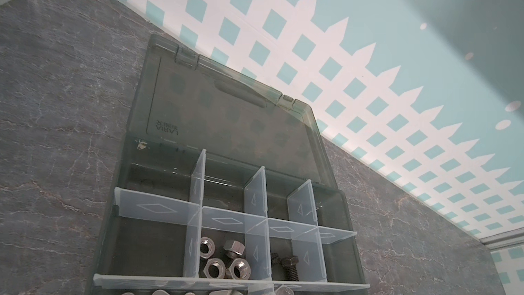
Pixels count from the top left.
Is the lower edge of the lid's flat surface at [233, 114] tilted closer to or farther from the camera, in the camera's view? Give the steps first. Normal (right, down, forward): [0.50, -0.55, -0.67]
Result: closer
